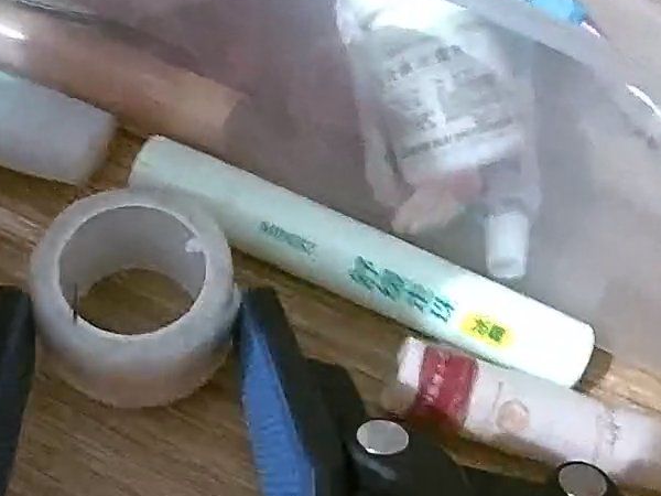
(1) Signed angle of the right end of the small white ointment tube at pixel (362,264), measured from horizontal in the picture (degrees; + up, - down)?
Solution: -26
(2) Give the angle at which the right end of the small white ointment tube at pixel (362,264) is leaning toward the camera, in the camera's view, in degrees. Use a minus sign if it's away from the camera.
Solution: 1
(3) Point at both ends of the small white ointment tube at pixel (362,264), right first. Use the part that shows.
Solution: (584,371) and (137,154)
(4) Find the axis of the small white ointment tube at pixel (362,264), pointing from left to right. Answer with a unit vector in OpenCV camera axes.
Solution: [0.90, 0.44, -0.07]
